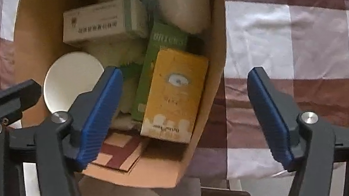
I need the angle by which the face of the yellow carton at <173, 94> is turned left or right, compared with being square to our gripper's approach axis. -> right by 7 degrees
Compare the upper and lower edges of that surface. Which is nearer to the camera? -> the upper edge
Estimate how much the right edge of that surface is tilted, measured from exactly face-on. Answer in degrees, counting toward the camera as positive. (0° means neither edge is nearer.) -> -4
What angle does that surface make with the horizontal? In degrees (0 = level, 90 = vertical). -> 12 degrees
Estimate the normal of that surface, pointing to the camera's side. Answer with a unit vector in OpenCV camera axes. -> x=0.08, y=0.18, z=-0.98
